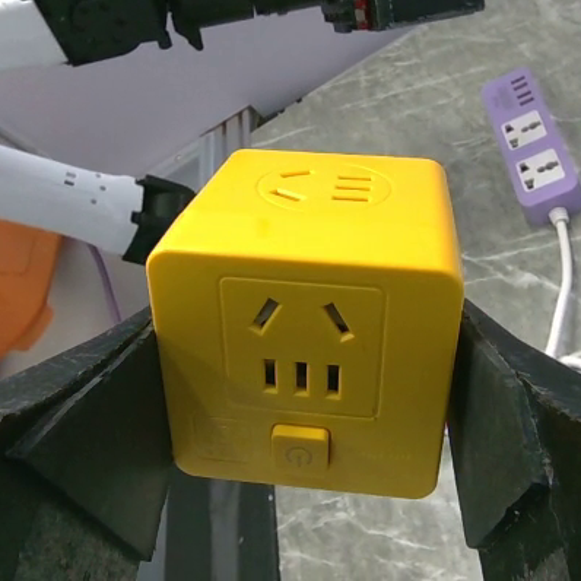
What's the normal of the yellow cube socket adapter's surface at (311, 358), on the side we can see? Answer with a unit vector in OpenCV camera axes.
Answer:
(-0.17, 0.49, -0.86)
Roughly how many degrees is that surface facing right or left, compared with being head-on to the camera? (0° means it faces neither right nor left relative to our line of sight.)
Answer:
left by 9°
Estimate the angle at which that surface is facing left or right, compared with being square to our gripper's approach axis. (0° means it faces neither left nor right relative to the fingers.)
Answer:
left by 6°
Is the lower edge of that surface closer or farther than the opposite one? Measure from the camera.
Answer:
farther
